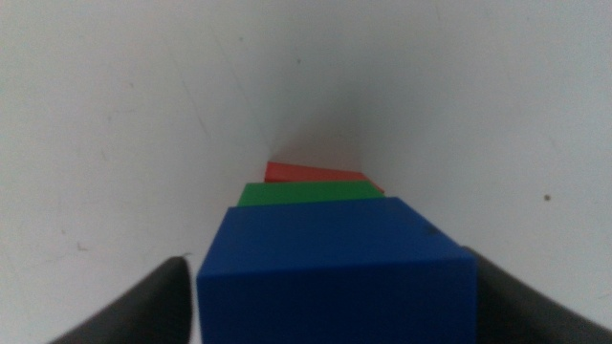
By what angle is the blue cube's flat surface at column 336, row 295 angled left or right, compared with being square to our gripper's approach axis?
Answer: 21° right
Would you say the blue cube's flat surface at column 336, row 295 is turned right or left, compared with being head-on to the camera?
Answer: right
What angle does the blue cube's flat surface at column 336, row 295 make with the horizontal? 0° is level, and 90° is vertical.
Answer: 22°
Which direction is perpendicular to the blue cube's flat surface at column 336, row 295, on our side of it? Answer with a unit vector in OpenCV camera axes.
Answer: (0.30, -0.14, -0.94)
